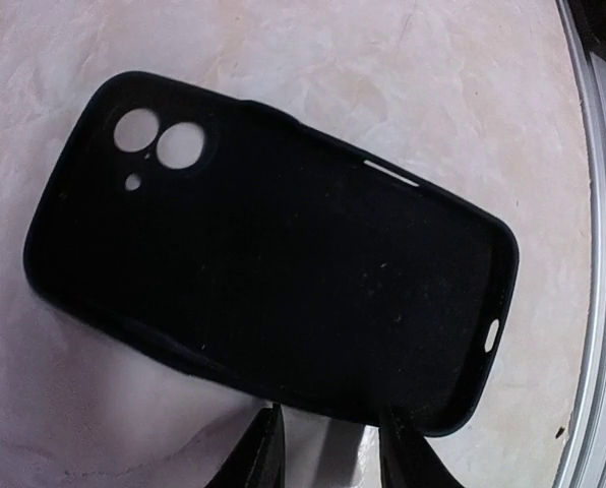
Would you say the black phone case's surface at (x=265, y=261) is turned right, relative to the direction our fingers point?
Yes.
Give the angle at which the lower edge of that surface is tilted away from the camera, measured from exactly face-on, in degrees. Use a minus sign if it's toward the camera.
-6
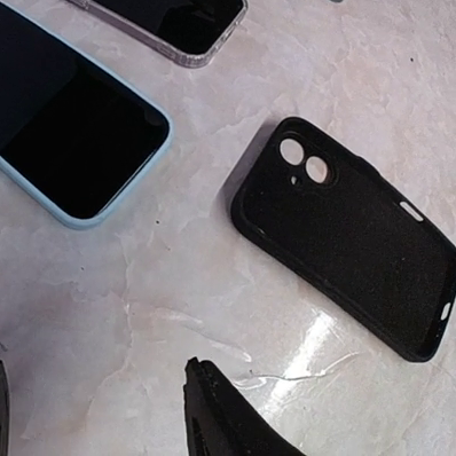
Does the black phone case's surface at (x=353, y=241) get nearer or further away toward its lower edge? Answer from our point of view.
Nearer.
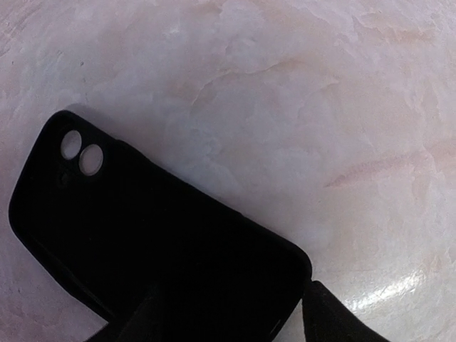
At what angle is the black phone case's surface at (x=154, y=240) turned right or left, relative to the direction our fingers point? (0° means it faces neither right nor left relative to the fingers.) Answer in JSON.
{"direction": "left", "degrees": 1}
